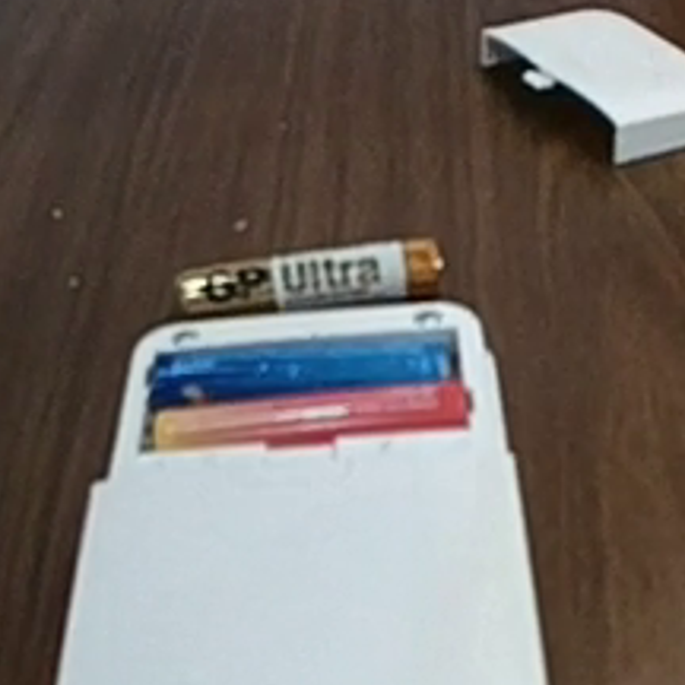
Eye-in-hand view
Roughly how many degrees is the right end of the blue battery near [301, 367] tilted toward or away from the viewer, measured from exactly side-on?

6° toward

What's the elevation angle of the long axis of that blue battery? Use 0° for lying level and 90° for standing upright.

0°

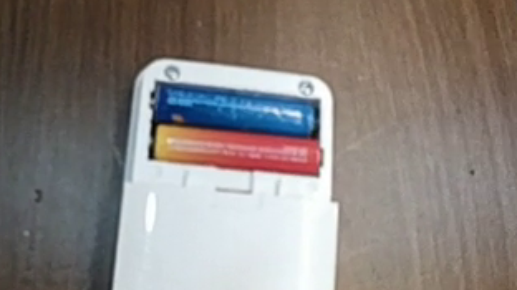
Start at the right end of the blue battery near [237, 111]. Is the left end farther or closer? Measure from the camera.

Closer

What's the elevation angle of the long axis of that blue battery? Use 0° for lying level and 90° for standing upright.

4°

